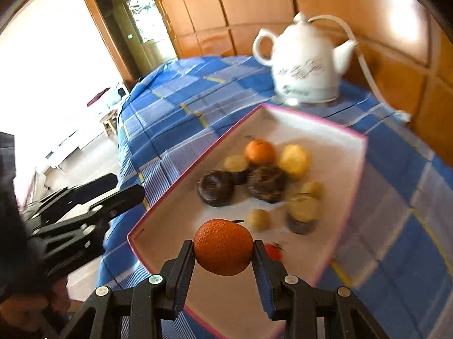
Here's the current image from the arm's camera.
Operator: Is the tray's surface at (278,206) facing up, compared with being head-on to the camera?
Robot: yes
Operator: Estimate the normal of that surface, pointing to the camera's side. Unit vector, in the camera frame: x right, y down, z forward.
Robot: [-0.22, -0.66, -0.72]
